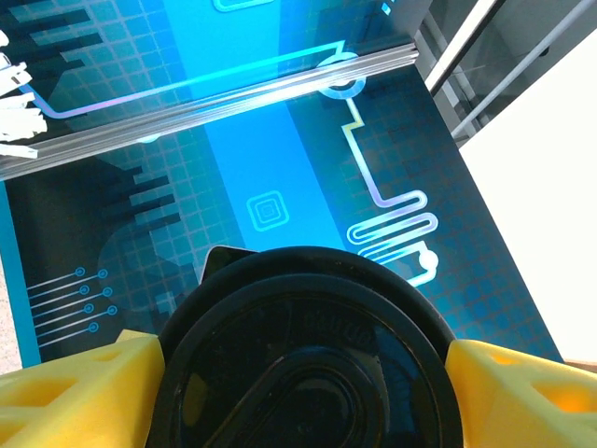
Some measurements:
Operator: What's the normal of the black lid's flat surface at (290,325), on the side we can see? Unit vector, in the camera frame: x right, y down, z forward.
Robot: [0.00, -0.19, -0.98]
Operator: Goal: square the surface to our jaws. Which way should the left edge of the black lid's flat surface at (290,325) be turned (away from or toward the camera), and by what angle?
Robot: turn it away from the camera by 1°
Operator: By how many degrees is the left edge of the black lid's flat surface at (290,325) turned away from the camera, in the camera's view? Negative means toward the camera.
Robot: 1
